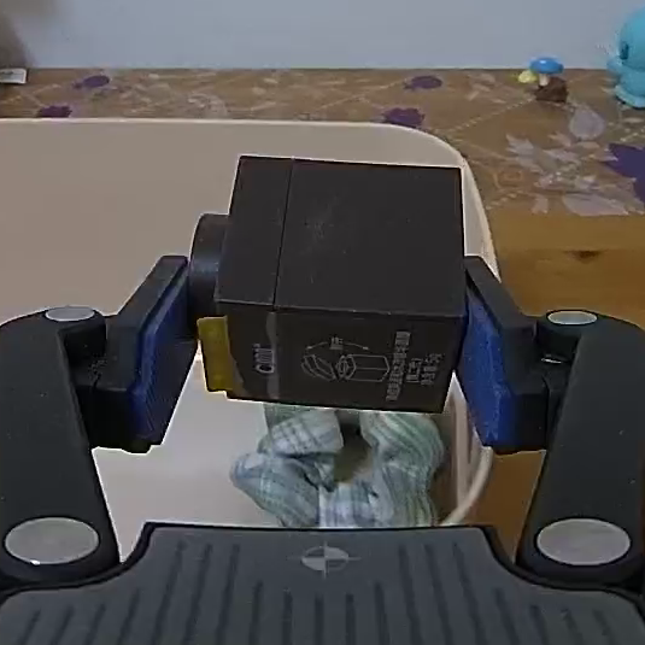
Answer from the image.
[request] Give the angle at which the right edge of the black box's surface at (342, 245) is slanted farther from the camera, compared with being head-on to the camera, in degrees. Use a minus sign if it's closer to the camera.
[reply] 3
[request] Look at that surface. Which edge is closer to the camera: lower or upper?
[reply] The lower edge
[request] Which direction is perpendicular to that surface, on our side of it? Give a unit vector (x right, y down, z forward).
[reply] x=0.02, y=-0.52, z=-0.85
